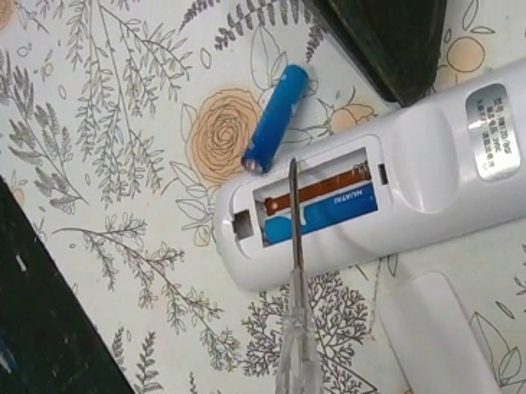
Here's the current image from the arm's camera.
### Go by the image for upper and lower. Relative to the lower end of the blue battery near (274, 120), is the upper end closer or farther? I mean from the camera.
farther

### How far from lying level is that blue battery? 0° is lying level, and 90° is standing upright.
25°

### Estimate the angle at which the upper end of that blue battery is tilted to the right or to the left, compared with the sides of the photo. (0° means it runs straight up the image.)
26° right

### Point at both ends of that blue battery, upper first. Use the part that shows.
(300, 67) and (250, 171)

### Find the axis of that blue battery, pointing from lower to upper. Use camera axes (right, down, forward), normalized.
(0.41, -0.82, 0.41)

